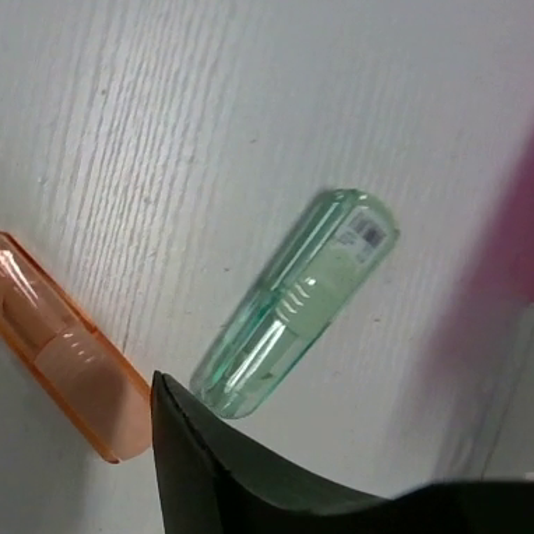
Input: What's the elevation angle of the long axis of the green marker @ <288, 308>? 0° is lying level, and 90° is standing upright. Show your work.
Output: Ends: upper <372, 196>; lower <211, 409>
Axis, lower to upper (right, down, forward): [0.57, -0.81, 0.10]
Up: [0.47, 0.15, -0.87]
Result: 4°
